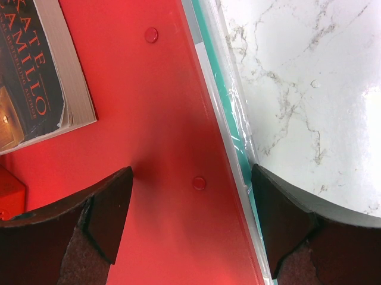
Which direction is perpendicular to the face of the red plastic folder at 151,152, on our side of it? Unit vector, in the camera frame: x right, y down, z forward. (-0.32, 0.19, -0.93)
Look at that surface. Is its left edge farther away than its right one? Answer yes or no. yes
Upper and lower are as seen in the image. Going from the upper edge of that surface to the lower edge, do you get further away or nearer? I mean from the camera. further away
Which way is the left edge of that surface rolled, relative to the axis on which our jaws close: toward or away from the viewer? away from the viewer
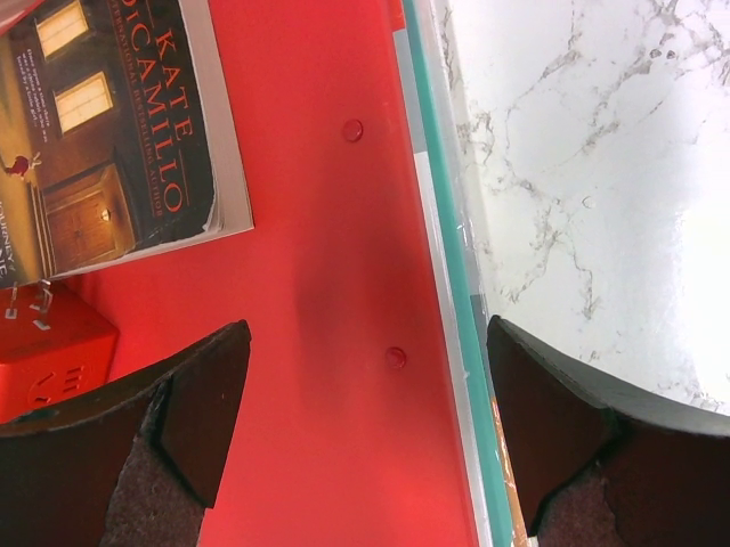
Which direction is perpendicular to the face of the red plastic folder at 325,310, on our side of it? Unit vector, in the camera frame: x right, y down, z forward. (-0.46, 0.14, -0.88)
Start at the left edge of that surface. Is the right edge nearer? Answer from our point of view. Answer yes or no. yes
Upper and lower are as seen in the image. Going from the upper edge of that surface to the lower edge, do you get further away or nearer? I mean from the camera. further away
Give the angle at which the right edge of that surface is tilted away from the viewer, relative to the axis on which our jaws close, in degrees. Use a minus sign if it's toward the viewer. -27
